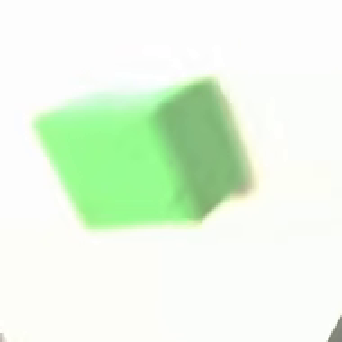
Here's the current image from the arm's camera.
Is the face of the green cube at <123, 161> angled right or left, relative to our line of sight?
Left

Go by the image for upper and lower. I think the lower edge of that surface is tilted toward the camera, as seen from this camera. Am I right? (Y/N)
N

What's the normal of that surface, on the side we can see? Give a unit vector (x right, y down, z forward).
[-0.42, 0.36, -0.83]

